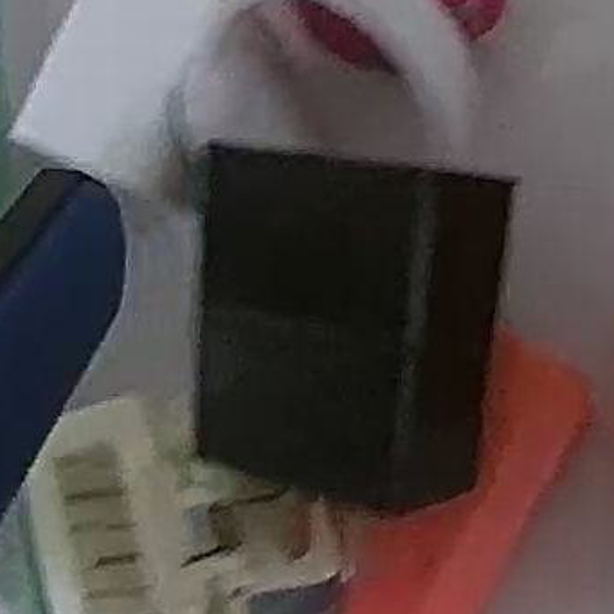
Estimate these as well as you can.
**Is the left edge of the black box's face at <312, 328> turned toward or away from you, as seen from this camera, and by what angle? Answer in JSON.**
{"direction": "away", "degrees": 36}

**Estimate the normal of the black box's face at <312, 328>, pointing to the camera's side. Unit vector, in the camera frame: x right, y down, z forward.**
[-0.59, 0.07, -0.80]

